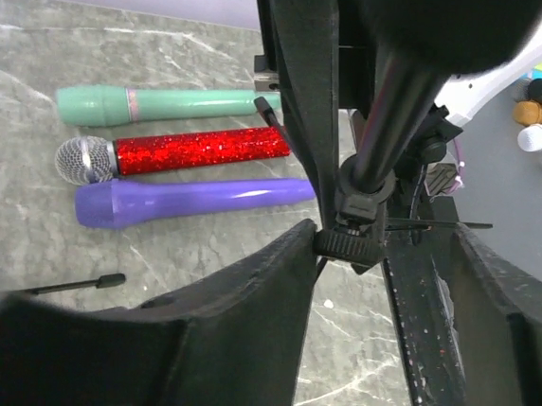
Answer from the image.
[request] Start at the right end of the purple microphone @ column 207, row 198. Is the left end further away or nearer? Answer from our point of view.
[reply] nearer
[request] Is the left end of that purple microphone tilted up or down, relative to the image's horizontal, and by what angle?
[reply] down by 5 degrees
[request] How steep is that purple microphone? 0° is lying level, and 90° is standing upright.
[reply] 5 degrees
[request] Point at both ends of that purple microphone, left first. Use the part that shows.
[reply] column 75, row 208 and column 314, row 189
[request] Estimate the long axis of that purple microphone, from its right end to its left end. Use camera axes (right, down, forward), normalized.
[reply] [-0.96, 0.09, -0.28]
